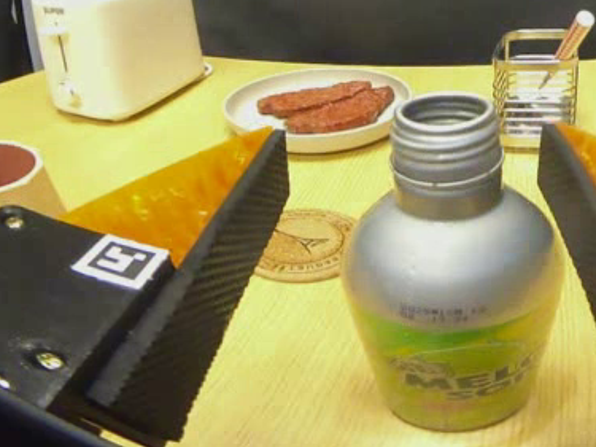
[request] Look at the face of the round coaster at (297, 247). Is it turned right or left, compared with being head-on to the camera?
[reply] left
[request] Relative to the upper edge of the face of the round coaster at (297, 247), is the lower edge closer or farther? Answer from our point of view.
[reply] closer
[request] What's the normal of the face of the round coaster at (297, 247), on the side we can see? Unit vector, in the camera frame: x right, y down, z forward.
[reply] (-0.22, -0.77, -0.59)
